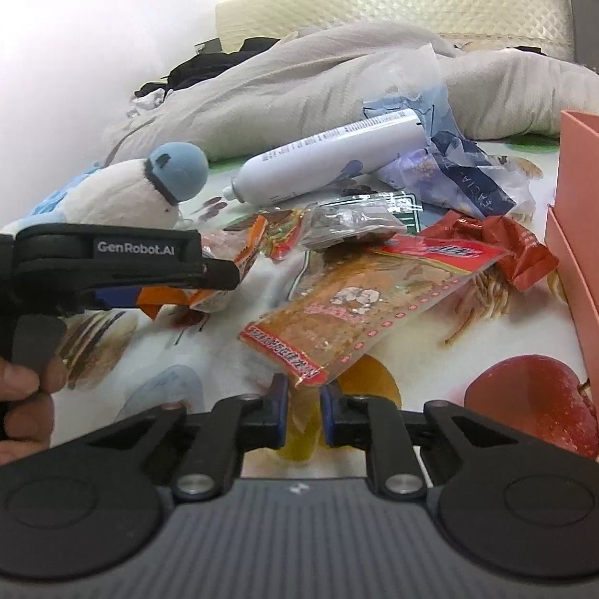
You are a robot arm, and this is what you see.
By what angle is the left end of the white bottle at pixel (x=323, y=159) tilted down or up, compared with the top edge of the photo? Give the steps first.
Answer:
Ends: left (x=223, y=196); right (x=424, y=128)
Result: 19° down
